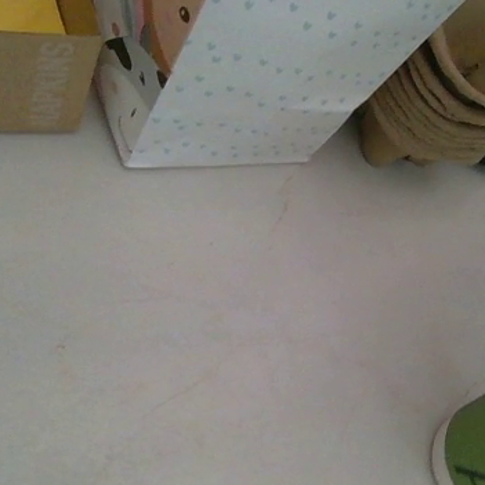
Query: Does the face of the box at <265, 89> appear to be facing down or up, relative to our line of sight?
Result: Down.
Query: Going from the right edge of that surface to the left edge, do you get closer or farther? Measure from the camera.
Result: Closer.
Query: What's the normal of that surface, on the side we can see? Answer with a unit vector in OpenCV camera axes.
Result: (0.29, 0.89, -0.36)
